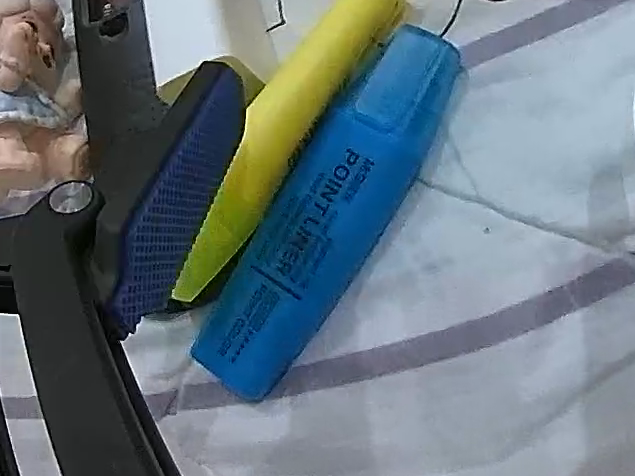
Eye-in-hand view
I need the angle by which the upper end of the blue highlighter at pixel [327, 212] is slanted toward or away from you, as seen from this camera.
Toward me by 2 deg
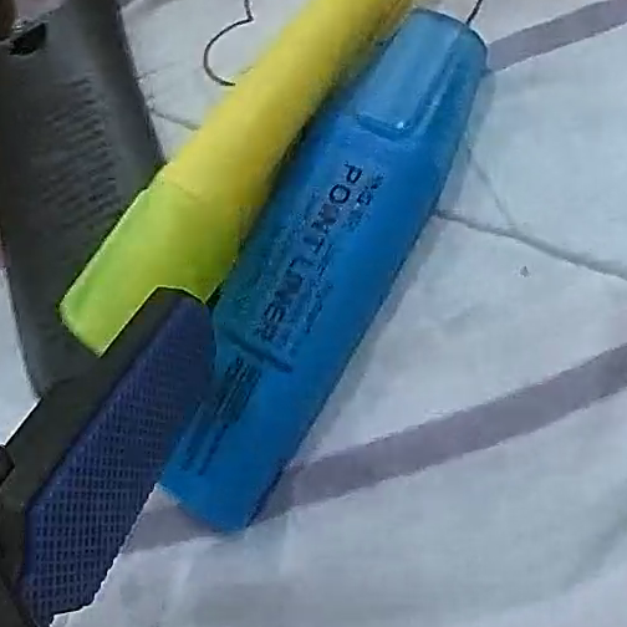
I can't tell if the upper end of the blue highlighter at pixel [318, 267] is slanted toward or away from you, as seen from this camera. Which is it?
Away from me
